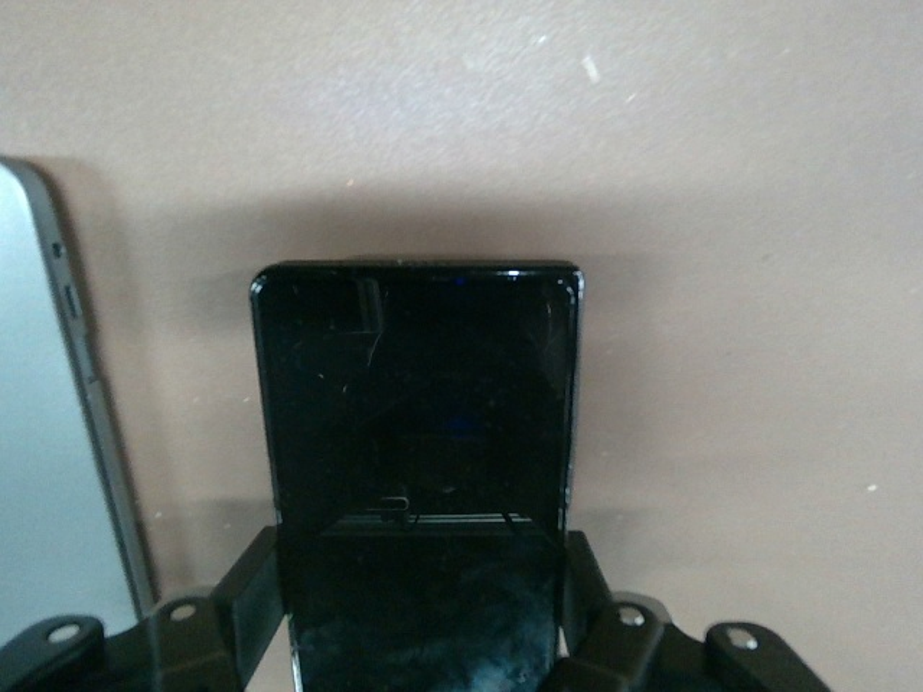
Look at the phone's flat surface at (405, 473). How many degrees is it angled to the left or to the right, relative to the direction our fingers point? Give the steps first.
Normal (right, down, forward): (-0.03, 0.24, -0.97)
Fingers: (0.00, -0.11, 0.99)
Result: 2° left
